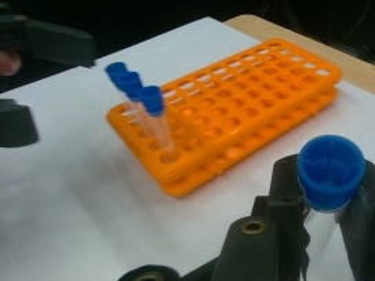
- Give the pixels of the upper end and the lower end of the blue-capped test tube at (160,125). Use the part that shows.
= (147,86) and (172,161)
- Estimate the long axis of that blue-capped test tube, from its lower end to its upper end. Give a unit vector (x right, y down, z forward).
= [-0.16, -0.71, -0.68]
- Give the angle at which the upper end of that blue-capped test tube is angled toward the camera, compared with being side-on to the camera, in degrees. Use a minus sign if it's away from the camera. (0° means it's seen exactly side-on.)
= 40
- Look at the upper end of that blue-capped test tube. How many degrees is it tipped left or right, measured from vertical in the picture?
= 18° left
